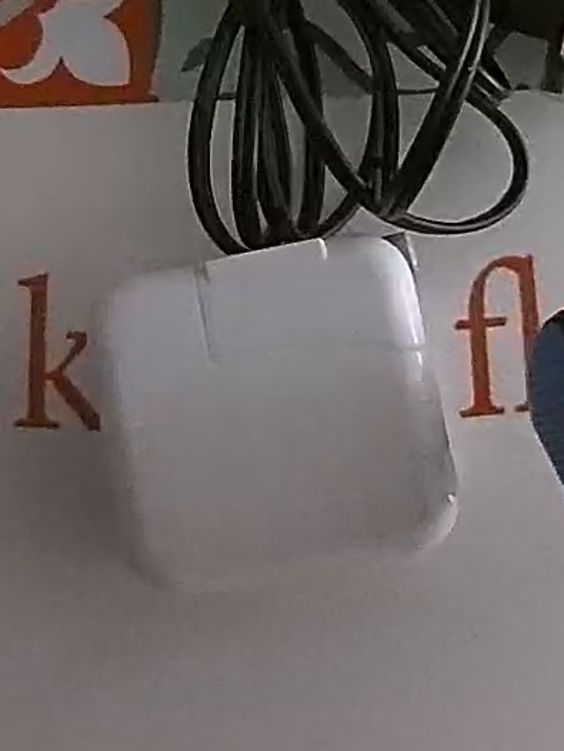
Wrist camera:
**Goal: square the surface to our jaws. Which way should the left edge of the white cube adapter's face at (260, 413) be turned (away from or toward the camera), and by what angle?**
turn it 3 degrees toward the camera

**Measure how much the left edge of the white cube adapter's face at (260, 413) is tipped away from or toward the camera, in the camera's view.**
1 degree away

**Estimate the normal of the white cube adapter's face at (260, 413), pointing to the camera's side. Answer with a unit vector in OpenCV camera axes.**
x=0.00, y=-0.03, z=-1.00

